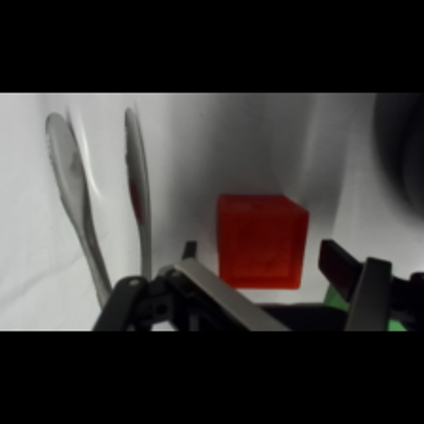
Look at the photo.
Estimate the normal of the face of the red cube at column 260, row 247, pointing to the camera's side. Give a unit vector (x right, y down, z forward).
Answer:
[0.00, 0.24, -0.97]
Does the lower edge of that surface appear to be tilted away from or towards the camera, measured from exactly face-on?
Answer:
Away
